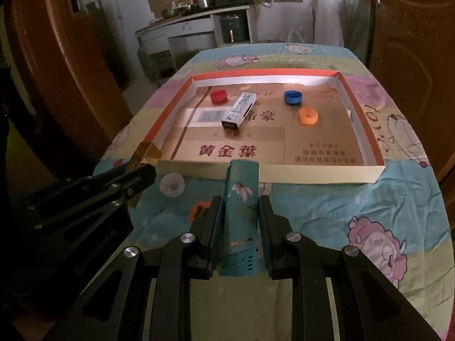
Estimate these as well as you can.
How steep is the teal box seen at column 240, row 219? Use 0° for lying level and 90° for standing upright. 6 degrees
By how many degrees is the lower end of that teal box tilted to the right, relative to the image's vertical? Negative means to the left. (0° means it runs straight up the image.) -4
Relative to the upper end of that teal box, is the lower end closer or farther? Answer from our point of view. Closer
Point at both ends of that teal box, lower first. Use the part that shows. column 236, row 277 and column 244, row 160
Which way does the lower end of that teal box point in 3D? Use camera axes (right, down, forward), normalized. (-0.10, 0.86, -0.50)
